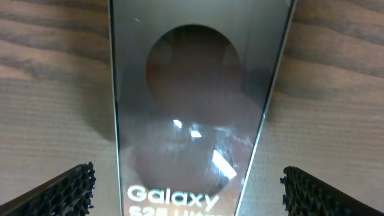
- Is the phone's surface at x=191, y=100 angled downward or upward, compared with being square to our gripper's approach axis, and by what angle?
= Upward by 2 deg.
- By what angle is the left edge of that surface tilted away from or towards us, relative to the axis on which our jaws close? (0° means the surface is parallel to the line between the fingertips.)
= Towards us by 1 deg.
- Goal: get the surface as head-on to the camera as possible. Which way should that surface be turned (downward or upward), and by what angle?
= Turn it upward by 21 deg.
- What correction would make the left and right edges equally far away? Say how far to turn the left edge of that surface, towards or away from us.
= 0 deg.
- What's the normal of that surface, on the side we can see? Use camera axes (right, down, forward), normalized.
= [0.00, 0.40, -0.92]
